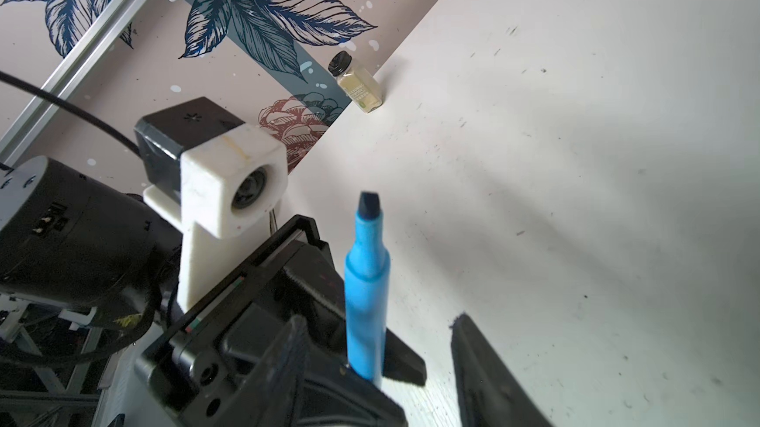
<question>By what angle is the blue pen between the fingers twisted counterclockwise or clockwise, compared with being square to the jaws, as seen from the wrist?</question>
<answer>clockwise by 2 degrees</answer>
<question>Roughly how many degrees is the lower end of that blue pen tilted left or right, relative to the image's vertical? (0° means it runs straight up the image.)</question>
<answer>left by 1 degree</answer>
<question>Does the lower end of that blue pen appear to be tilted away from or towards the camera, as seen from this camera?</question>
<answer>away</answer>
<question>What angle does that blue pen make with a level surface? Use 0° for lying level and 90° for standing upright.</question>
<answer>47 degrees</answer>
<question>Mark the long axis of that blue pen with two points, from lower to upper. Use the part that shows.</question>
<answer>x=365, y=386 and x=368, y=191</answer>
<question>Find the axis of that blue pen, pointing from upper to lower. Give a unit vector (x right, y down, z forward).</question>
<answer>[-0.03, 0.76, 0.65]</answer>
